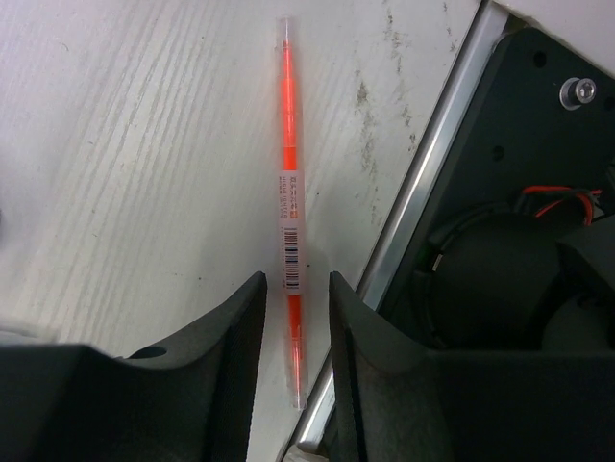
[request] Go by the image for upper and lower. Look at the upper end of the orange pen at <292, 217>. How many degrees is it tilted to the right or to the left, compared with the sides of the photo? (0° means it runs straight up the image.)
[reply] 2 deg to the left
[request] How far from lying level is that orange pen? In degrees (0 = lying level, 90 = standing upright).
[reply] 1 deg
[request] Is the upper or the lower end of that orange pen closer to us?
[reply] the upper end
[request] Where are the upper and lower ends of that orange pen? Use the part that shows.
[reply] <286, 17> and <298, 408>
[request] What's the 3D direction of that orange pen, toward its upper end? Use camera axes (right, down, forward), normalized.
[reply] x=-0.02, y=-0.99, z=-0.17
